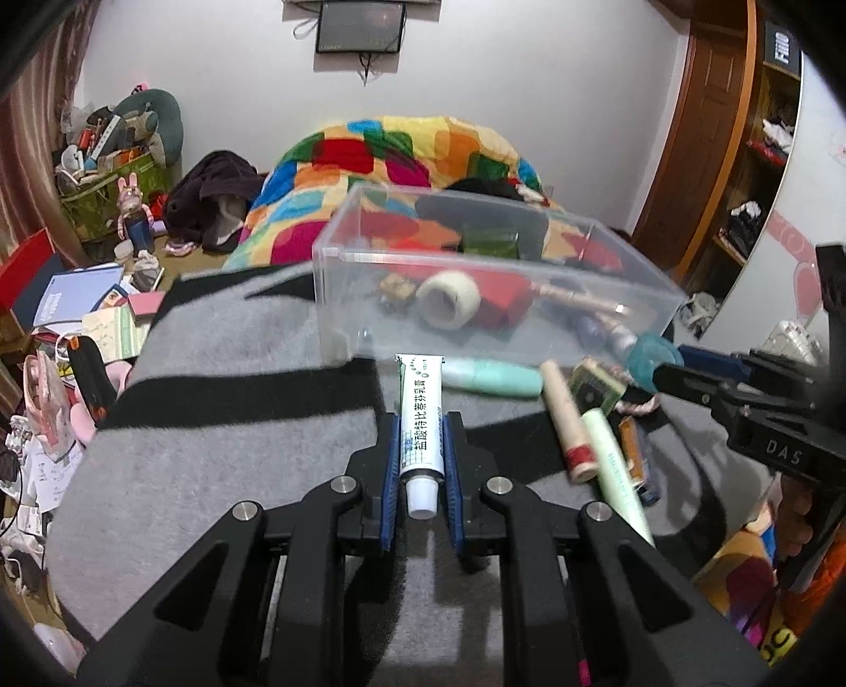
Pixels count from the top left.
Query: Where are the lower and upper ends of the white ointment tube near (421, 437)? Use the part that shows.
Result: (423, 519) and (420, 354)
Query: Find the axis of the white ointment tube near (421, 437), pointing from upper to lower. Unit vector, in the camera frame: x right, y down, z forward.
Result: (0.01, 0.64, -0.77)
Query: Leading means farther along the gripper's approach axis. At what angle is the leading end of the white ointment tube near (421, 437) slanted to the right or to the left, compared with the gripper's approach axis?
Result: to the left by 1 degree
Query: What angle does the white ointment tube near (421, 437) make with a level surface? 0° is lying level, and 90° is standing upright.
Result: 0 degrees
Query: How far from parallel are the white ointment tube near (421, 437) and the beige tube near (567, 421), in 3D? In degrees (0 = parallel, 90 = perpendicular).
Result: 2 degrees
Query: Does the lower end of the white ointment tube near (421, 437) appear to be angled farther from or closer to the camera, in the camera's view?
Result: closer to the camera
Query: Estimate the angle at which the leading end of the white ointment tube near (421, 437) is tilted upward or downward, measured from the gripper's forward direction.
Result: upward by 24 degrees
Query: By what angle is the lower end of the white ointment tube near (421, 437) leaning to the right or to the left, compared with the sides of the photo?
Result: to the right by 1 degree
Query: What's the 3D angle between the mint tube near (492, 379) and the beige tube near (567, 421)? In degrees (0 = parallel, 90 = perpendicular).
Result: 88 degrees
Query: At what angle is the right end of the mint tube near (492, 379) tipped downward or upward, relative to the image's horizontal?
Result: downward by 9 degrees
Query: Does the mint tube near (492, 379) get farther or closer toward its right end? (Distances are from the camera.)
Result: farther
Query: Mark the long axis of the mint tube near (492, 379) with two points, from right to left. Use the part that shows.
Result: (543, 387) and (440, 371)
